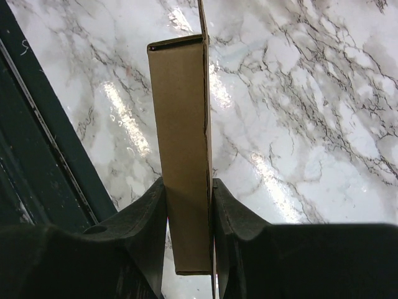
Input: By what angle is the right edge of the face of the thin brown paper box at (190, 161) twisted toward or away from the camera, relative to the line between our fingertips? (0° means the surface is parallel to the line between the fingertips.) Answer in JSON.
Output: {"direction": "toward", "degrees": 6}
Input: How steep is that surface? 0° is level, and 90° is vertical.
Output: 19°
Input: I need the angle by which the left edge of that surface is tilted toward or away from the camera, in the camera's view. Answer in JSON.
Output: {"direction": "away", "degrees": 8}
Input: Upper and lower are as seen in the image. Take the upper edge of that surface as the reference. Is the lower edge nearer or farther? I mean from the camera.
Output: Farther
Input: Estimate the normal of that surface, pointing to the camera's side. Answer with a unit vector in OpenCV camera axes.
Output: (-0.10, 0.35, -0.93)
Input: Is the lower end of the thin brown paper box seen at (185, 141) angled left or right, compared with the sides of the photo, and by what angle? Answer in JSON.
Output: {"direction": "right", "degrees": 3}
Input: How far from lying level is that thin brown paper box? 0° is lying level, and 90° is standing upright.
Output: 19°
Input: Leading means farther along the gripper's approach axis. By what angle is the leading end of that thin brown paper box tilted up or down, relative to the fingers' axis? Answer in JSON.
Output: {"direction": "up", "degrees": 61}
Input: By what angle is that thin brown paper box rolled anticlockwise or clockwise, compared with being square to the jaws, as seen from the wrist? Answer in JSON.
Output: {"direction": "anticlockwise", "degrees": 1}
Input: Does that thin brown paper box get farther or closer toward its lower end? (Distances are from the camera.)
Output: Farther
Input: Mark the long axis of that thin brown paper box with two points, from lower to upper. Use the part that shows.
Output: (192, 275) and (177, 0)
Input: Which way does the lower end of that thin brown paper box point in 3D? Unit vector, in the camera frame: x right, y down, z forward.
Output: (0.03, 0.93, 0.35)
